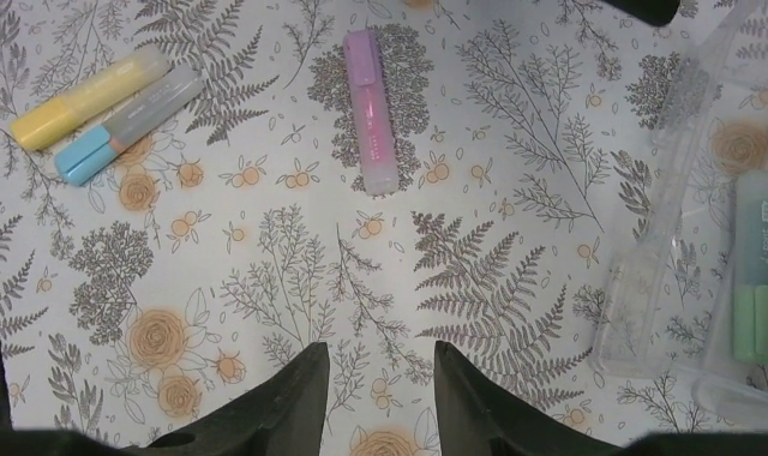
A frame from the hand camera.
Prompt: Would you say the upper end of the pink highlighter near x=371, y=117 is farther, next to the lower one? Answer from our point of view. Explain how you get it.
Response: Ends: upper x=357, y=31; lower x=383, y=194
Axis, lower to upper (right, down, forward): x=-0.15, y=-0.96, z=0.24
Result: yes

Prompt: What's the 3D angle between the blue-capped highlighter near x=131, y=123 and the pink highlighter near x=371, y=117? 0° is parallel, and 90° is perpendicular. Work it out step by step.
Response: Ends: left x=61, y=177; right x=197, y=72
Axis, right to left (right, down, forward): x=-0.75, y=0.63, z=-0.20
Other ends: upper x=357, y=31; lower x=383, y=194
Other axis, lower to upper: x=-0.15, y=-0.96, z=0.24
Result: 57 degrees

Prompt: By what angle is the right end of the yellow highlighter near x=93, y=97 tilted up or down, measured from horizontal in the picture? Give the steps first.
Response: Ends: right x=163, y=54; left x=17, y=142
Result: 31 degrees up

